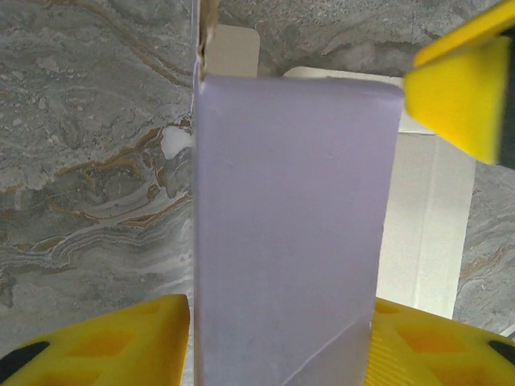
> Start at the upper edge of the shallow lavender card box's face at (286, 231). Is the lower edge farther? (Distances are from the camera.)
yes
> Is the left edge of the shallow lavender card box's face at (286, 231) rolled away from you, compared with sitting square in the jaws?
no
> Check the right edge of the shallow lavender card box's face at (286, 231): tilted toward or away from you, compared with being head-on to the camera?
away from me
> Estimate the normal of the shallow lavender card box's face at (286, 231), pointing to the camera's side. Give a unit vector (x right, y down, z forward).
(0.19, 0.19, -0.96)
